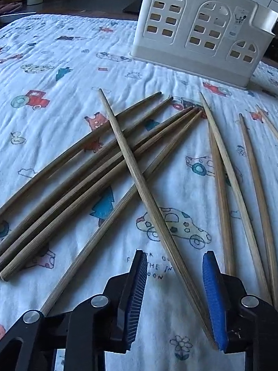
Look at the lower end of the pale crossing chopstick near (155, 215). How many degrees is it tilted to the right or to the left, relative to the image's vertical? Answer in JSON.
{"direction": "right", "degrees": 25}
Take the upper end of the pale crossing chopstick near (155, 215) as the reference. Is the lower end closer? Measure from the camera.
yes
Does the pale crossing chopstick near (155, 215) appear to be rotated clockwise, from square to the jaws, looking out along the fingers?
no
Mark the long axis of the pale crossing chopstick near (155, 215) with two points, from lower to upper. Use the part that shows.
(215, 338) and (100, 88)
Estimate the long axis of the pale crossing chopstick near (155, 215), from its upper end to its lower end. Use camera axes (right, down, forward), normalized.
[0.37, 0.82, -0.43]
